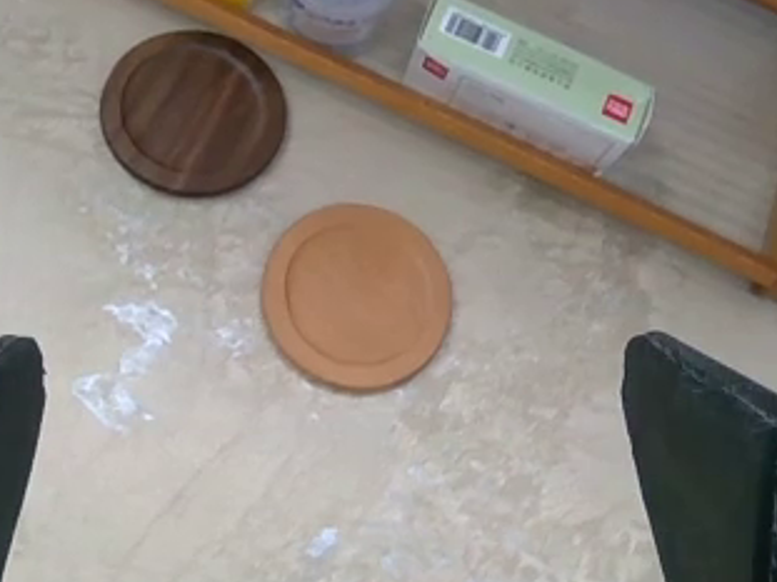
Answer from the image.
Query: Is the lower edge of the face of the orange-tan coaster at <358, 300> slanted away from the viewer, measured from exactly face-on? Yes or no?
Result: no
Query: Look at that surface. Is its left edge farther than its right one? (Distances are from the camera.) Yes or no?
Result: no
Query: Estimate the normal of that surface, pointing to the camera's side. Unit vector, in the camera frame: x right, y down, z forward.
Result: (0.20, -0.31, -0.93)
